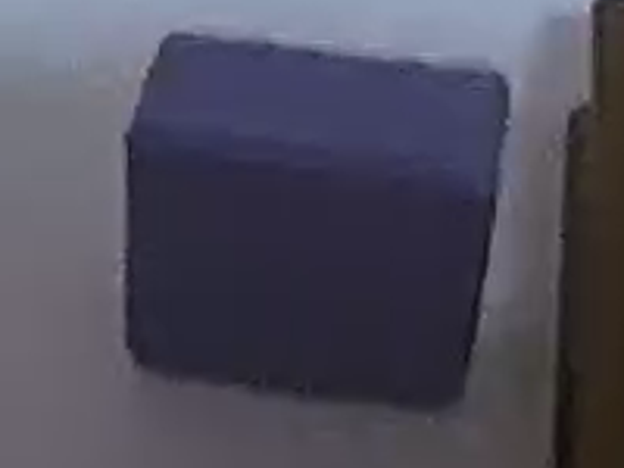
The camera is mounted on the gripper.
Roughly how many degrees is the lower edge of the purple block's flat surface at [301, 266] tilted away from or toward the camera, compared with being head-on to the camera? Away by 45°.
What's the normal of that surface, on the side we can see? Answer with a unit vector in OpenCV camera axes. (-0.14, 0.69, -0.71)
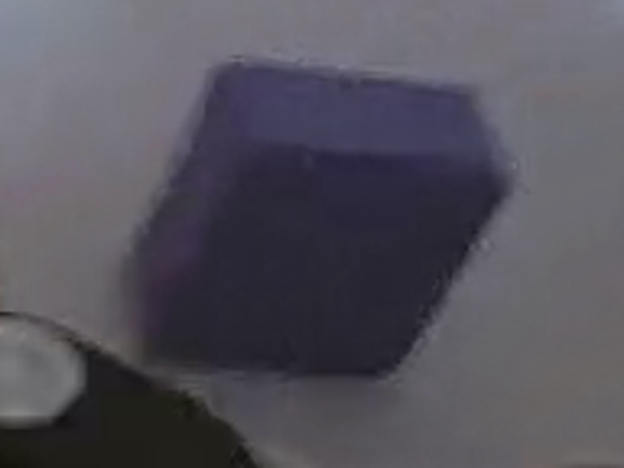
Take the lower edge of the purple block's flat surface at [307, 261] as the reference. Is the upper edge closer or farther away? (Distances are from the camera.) Closer.
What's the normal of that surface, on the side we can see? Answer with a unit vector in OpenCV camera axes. (0.24, 0.70, -0.68)
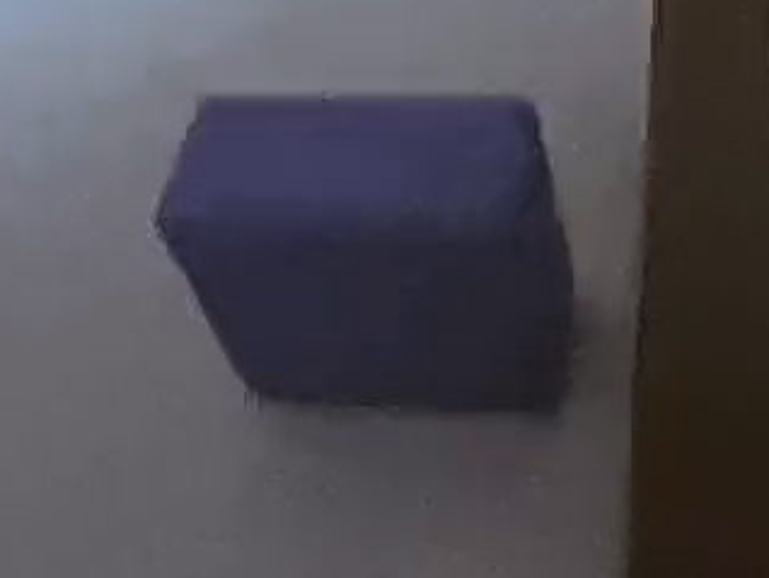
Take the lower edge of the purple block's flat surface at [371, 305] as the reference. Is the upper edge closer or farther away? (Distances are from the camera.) Closer.
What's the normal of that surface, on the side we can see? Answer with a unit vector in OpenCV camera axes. (-0.16, 0.82, -0.55)
